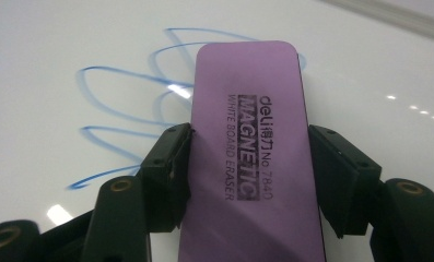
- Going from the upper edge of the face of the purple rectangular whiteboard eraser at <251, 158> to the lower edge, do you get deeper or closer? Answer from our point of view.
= Closer.
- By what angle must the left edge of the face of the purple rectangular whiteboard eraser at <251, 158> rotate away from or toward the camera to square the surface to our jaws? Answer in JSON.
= {"turn": "toward", "degrees": 4}
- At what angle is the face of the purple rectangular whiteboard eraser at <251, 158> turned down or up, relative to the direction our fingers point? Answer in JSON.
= {"direction": "up", "degrees": 39}
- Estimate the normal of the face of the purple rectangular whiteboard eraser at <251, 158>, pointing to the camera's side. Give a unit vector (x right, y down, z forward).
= (-0.09, -0.35, -0.93)
